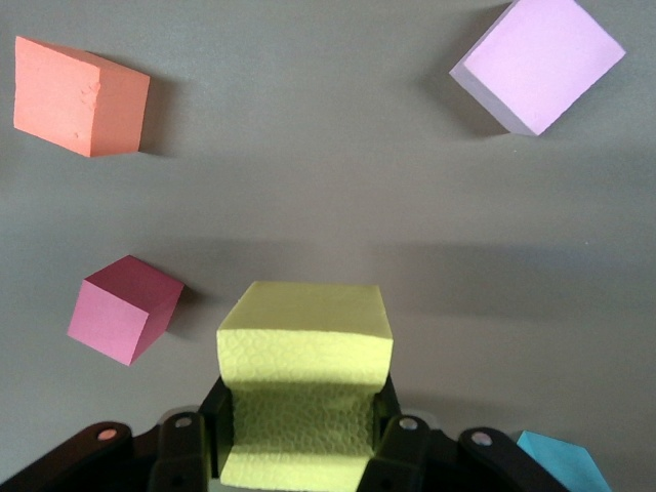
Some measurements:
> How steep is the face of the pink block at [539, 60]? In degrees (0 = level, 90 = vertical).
1 deg
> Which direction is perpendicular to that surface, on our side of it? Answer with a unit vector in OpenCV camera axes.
(-0.15, 0.30, -0.94)
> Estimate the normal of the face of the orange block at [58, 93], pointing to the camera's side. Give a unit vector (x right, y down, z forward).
(-0.15, 0.31, -0.94)
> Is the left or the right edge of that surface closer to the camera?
right
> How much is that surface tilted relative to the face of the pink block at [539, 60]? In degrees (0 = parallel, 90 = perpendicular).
1 deg
